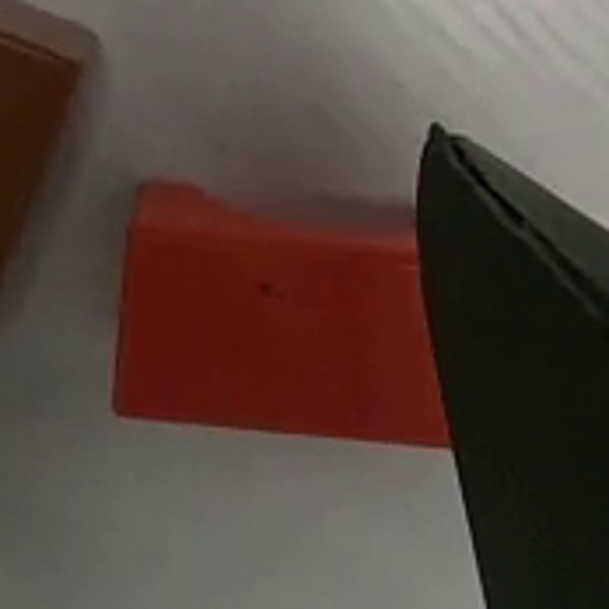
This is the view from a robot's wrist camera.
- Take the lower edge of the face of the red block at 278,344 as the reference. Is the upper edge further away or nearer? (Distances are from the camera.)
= Nearer
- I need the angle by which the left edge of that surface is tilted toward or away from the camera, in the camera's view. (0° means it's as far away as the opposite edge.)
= Toward the camera by 2°
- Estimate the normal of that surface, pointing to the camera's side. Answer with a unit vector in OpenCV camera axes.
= (0.06, 0.32, -0.95)
